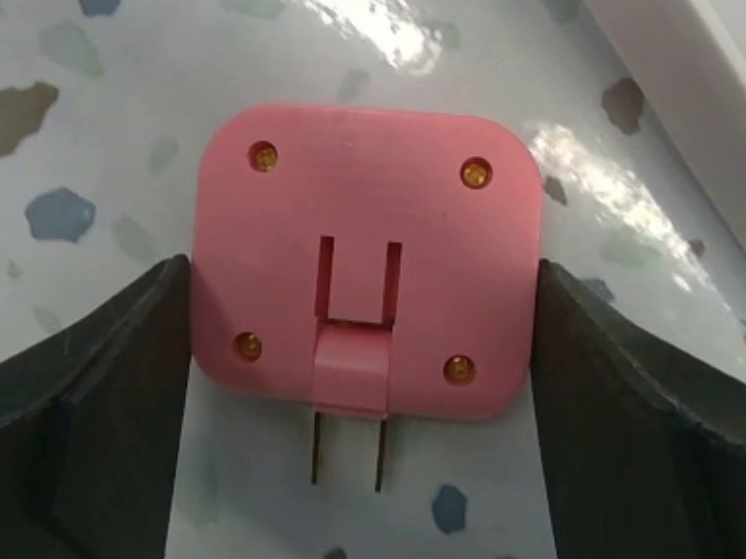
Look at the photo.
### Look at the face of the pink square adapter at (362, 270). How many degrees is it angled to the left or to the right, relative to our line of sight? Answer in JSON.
{"direction": "left", "degrees": 8}

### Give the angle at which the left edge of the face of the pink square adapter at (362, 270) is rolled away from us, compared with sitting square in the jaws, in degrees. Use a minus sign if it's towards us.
7

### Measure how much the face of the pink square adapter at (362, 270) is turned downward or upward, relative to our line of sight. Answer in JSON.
{"direction": "down", "degrees": 4}

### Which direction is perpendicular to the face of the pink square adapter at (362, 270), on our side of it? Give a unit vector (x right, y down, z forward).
(-0.12, 0.08, -0.99)

